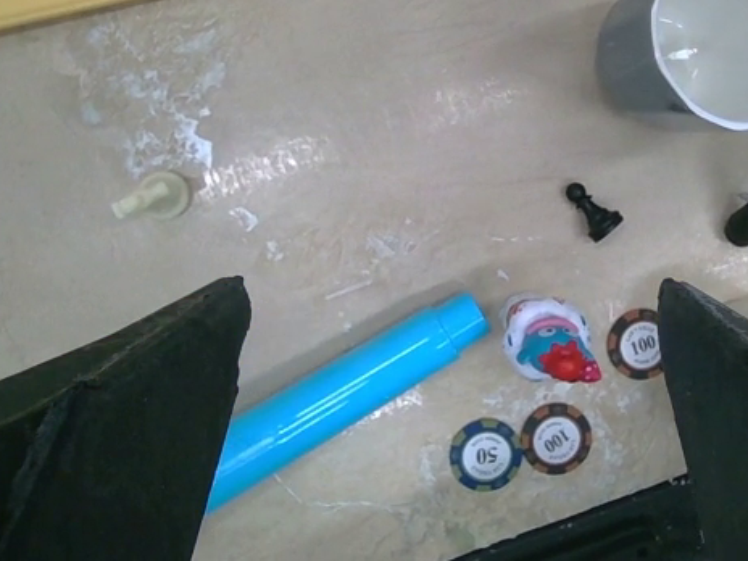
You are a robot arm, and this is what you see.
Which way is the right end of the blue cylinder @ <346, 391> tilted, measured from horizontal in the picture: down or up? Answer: up
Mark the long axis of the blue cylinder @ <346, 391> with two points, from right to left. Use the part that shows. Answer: <480, 309> and <194, 484>
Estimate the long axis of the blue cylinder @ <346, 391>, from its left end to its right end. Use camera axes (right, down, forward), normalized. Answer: (0.86, -0.51, -0.06)
